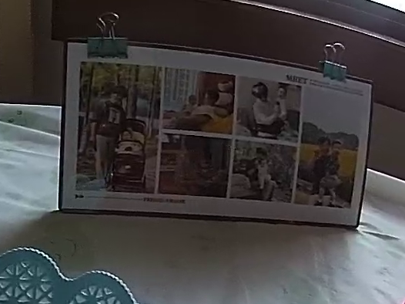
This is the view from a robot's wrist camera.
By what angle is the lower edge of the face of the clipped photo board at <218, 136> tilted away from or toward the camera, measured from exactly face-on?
4° away
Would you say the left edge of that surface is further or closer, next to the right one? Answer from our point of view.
closer
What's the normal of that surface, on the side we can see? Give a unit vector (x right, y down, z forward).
[0.28, 0.09, -0.95]
